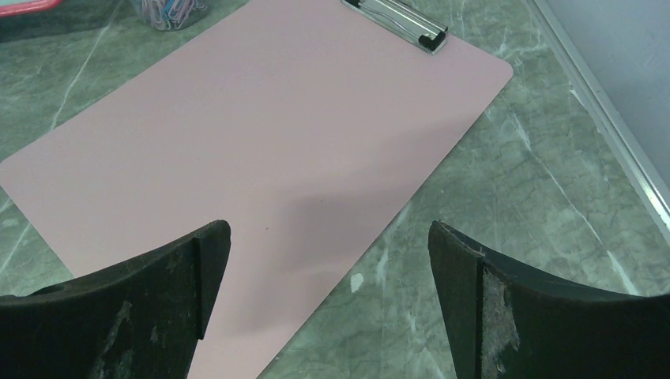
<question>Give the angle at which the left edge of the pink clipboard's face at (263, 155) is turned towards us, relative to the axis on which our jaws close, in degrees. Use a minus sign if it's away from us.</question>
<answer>1</answer>
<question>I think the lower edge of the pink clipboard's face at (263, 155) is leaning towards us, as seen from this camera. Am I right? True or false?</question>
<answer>True.</answer>
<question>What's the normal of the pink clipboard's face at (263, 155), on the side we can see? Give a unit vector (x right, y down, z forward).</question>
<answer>x=0.00, y=-0.44, z=-0.90</answer>
